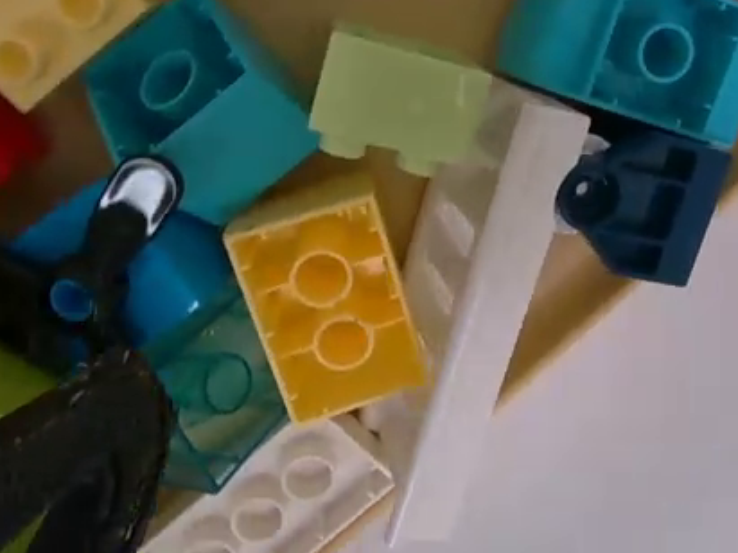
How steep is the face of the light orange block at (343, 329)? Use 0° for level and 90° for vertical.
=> 5°
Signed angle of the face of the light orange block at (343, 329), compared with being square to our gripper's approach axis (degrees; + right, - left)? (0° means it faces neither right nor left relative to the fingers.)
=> 8
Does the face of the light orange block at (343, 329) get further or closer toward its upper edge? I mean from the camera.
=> Closer
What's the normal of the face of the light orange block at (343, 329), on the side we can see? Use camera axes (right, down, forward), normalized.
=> (-0.01, 0.35, -0.94)
